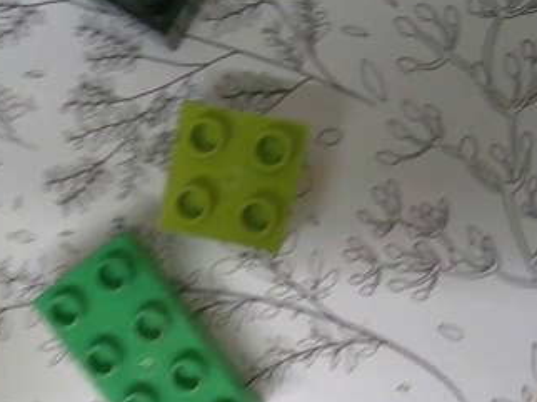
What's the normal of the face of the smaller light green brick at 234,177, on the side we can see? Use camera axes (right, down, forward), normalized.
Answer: (0.01, 0.02, -1.00)
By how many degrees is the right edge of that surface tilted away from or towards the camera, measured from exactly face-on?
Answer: Towards the camera by 3 degrees.
